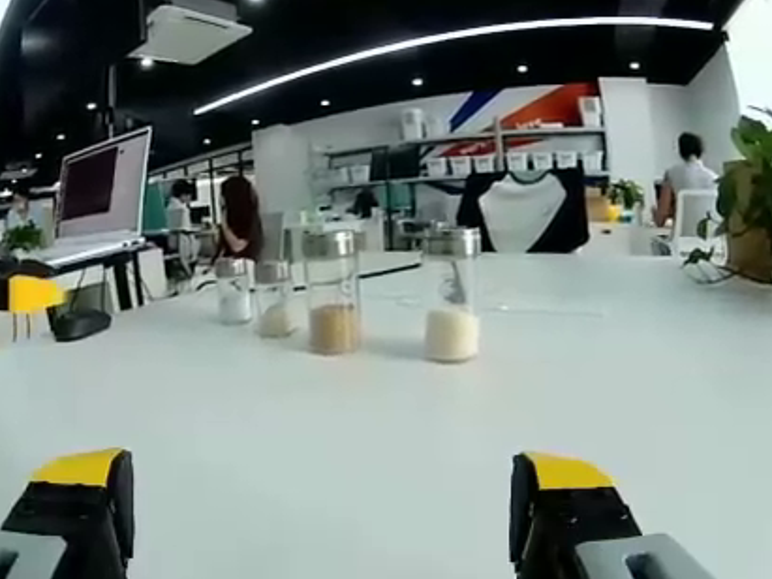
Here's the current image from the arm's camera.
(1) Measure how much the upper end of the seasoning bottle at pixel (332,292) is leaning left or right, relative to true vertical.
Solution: right by 2°
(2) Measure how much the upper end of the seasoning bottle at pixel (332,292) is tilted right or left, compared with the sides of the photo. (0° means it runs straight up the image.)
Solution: left by 2°
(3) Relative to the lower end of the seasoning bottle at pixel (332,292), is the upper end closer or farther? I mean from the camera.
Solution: closer
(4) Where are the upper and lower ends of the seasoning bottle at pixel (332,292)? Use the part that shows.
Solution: (330,231) and (334,353)
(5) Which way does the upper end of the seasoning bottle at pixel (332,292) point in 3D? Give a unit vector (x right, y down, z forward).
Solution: (-0.01, -0.98, -0.18)
